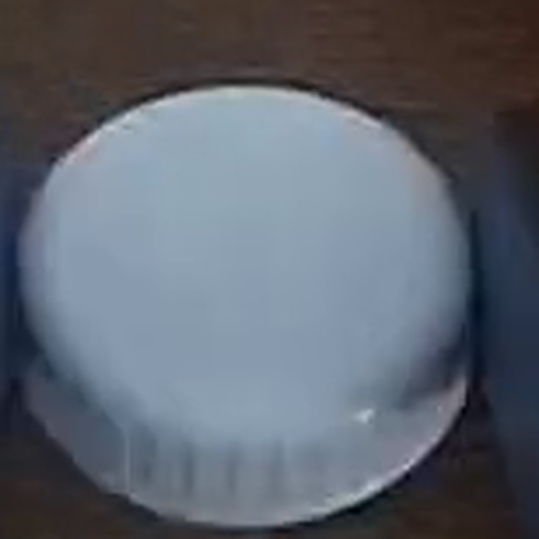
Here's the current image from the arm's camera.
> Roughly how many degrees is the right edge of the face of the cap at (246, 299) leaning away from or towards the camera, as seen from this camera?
2 degrees away.
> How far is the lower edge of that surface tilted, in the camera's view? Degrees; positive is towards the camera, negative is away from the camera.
33
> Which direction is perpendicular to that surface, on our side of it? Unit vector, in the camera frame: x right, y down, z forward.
x=0.04, y=-0.55, z=-0.83
